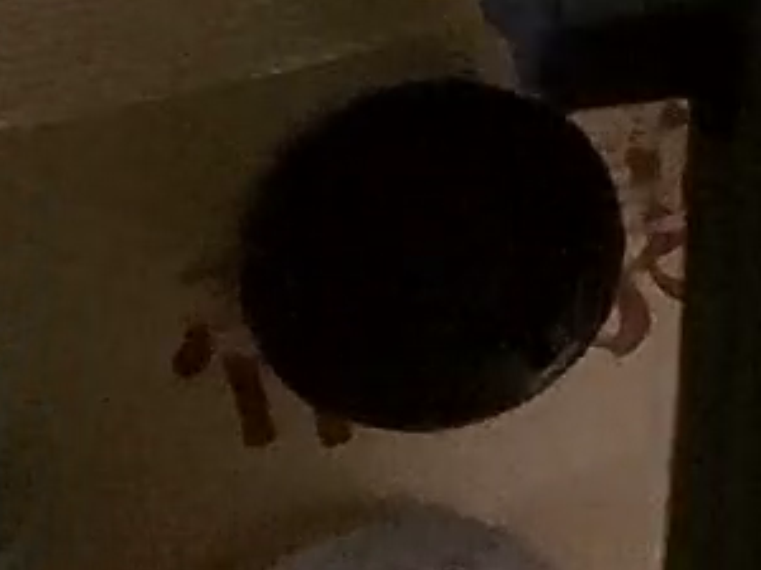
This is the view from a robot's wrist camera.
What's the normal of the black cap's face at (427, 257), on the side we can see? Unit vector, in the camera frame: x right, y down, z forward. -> (0.20, 0.26, -0.95)
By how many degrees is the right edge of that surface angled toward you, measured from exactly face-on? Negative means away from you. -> -13
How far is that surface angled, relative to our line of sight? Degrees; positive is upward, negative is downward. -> -14
